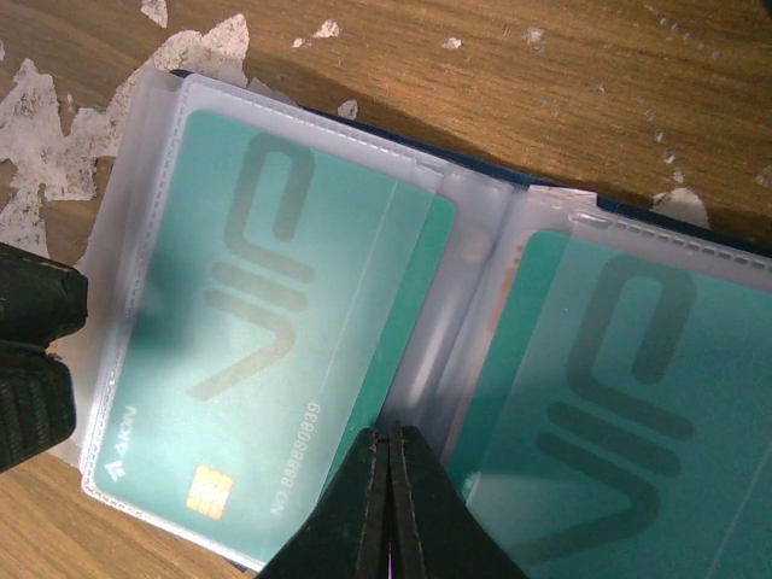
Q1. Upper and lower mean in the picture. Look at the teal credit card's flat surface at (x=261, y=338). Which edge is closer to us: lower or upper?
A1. The upper edge.

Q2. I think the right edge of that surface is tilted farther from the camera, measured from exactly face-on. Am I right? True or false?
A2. False.

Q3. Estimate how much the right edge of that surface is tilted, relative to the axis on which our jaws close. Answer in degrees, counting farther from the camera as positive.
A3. -11

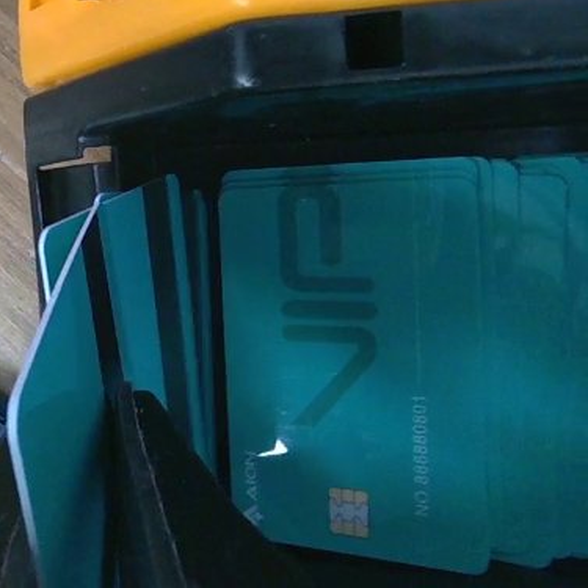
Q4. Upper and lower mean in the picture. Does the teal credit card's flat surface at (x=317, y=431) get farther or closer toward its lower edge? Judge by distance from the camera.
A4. Farther.

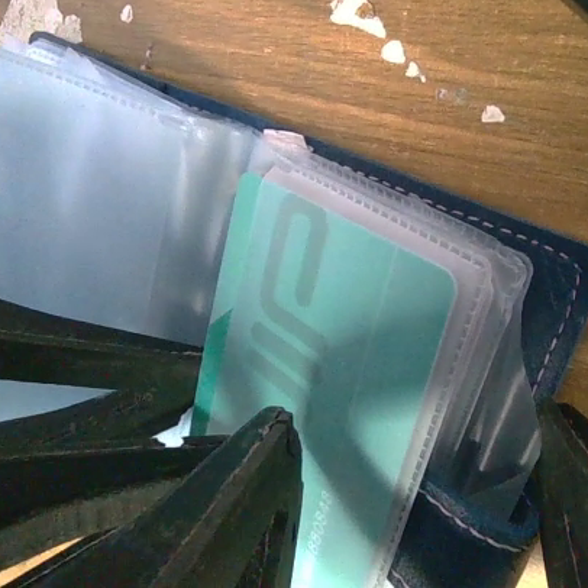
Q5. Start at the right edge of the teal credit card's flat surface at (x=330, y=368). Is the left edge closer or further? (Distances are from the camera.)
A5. Further.

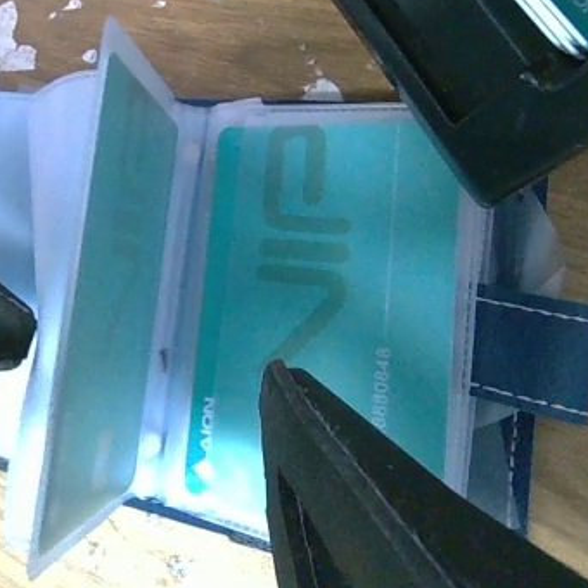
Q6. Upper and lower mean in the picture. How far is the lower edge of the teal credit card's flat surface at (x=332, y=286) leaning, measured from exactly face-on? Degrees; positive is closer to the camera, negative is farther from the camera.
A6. 5

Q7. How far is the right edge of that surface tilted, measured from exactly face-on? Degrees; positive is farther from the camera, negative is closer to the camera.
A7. -15

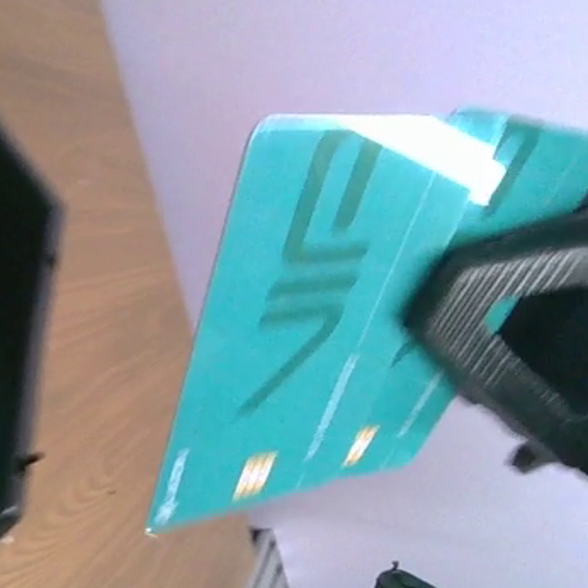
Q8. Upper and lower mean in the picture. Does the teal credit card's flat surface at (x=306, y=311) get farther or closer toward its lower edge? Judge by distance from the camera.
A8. Farther.

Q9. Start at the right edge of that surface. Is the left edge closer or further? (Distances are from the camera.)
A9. Closer.

